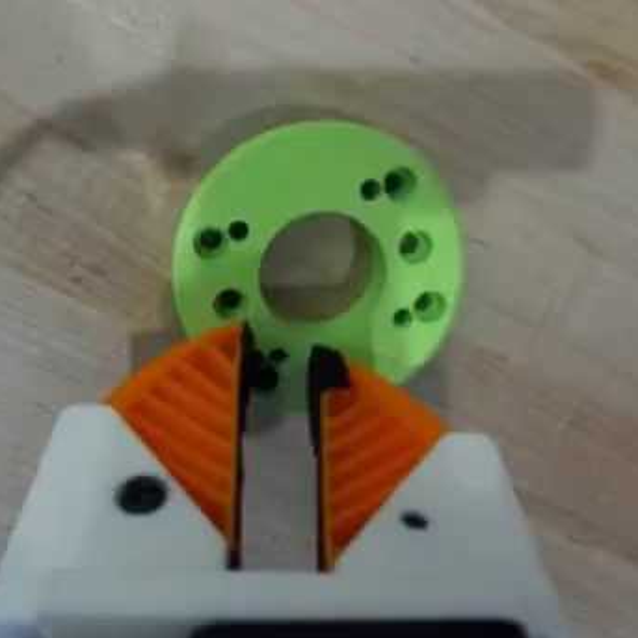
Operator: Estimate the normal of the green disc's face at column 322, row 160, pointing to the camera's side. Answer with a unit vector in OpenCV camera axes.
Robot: x=0.17, y=0.28, z=-0.95
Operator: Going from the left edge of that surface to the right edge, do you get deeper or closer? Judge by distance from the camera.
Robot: Deeper
